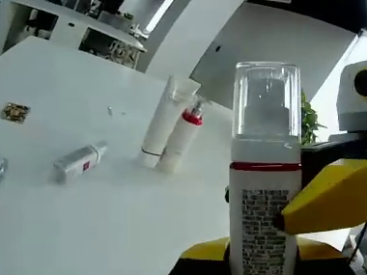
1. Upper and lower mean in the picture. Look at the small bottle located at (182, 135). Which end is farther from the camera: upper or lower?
the lower end
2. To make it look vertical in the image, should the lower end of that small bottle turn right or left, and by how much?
turn it right by 28 deg
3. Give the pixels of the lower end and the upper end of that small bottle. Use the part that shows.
(164, 172) and (203, 98)
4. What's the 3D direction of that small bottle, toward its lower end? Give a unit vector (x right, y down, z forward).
(-0.45, 0.84, 0.31)
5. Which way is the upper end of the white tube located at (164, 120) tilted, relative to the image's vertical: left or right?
right
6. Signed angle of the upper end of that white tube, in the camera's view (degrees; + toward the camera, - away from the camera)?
19
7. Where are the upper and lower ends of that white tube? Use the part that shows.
(188, 77) and (144, 164)
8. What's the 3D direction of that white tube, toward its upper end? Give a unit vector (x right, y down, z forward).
(0.45, -0.83, -0.34)
